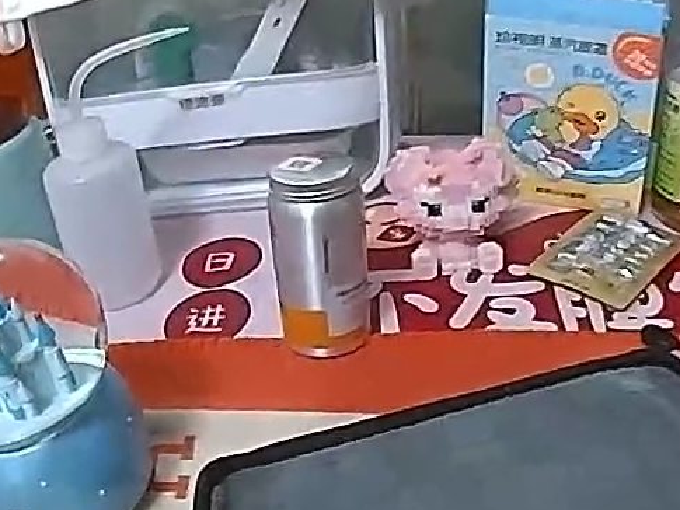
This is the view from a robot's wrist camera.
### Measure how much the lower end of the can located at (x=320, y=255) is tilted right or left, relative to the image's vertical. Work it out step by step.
Ends: lower (x=330, y=356); upper (x=310, y=154)
Result: 6° right

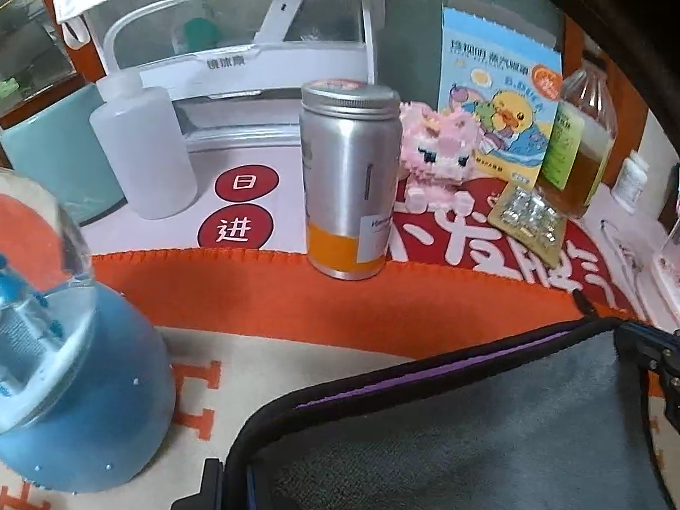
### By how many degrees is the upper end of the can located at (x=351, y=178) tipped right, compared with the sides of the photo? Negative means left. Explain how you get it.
Ends: upper (x=352, y=80); lower (x=342, y=279)
Result: 3

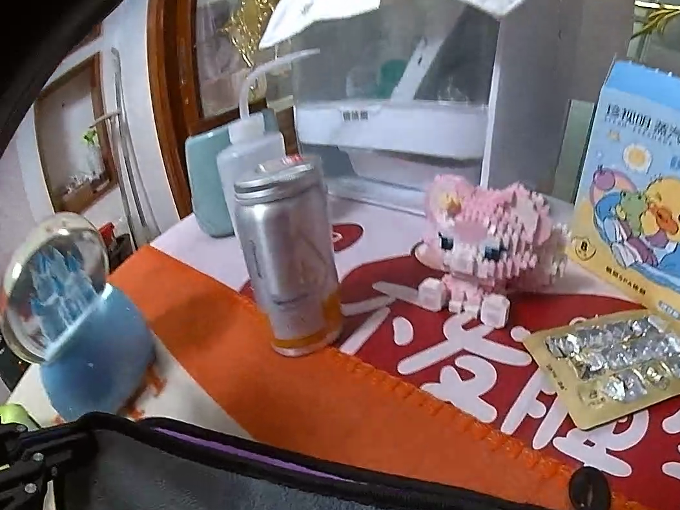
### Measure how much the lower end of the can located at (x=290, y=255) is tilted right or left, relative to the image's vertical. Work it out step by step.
Ends: lower (x=312, y=351); upper (x=276, y=159)
Result: 11° right

